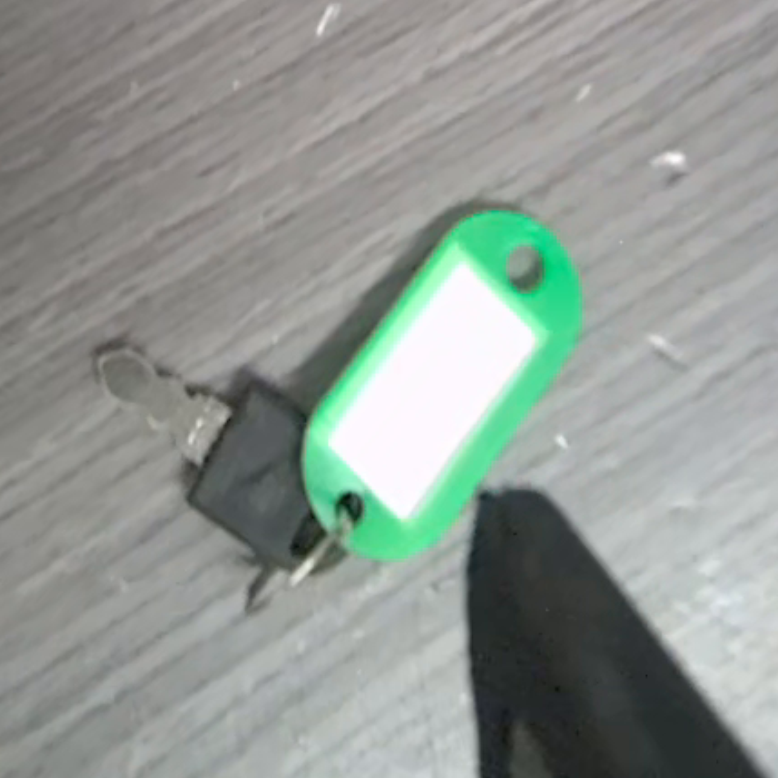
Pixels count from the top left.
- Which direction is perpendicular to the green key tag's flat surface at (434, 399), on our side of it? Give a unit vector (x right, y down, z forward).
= (0.24, 0.16, -0.96)
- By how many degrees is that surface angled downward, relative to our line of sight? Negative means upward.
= 10
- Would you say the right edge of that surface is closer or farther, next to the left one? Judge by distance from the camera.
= farther
